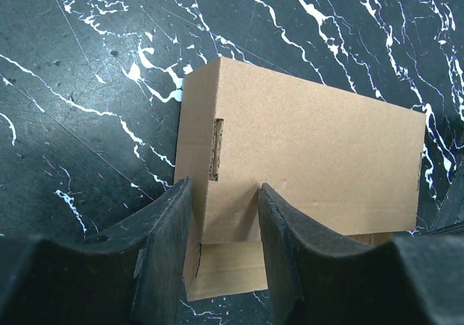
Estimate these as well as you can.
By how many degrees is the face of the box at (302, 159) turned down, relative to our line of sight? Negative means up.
7
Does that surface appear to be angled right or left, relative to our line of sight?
right
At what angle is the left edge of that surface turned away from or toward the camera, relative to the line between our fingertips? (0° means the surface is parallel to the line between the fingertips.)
28° toward the camera
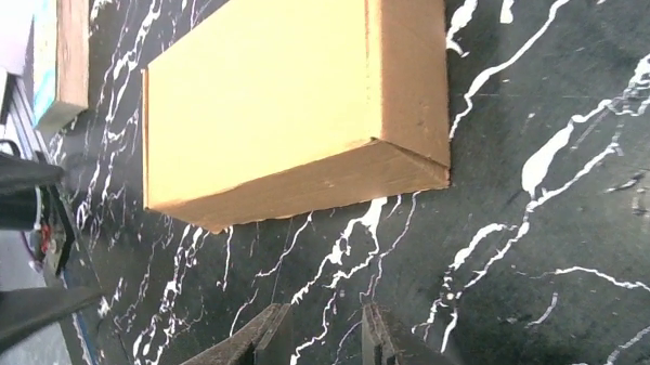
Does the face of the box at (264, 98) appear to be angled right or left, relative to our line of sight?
left
